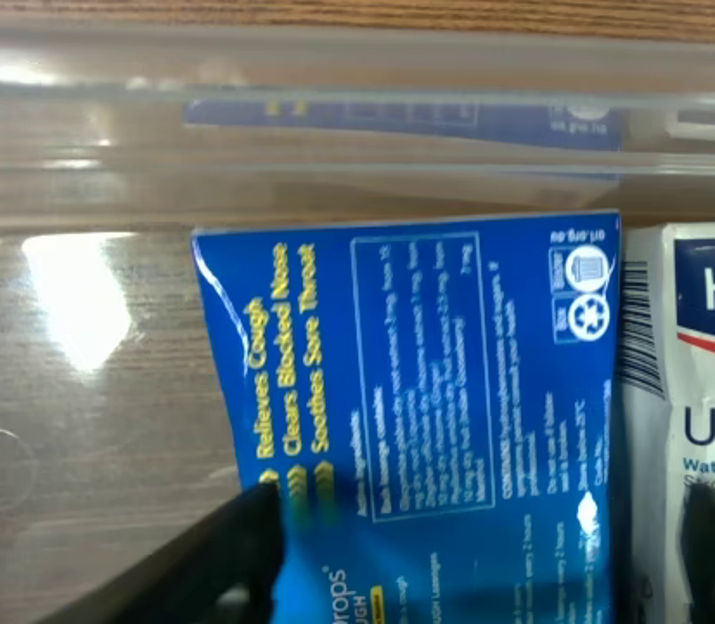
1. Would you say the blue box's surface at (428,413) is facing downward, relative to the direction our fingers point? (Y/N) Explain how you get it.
Normal (right, down, forward): x=-0.01, y=0.08, z=-1.00
Fingers: x=0.20, y=-0.44, z=0.88
Result: N
